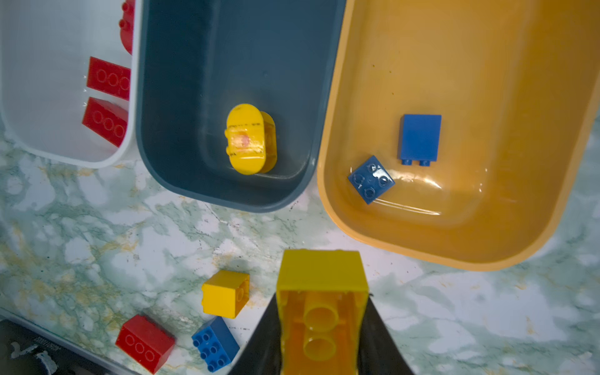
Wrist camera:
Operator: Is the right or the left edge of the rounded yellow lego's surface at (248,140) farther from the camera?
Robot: the left edge
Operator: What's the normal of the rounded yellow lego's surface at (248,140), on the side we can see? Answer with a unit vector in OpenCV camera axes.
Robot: [-0.24, 0.11, -0.96]
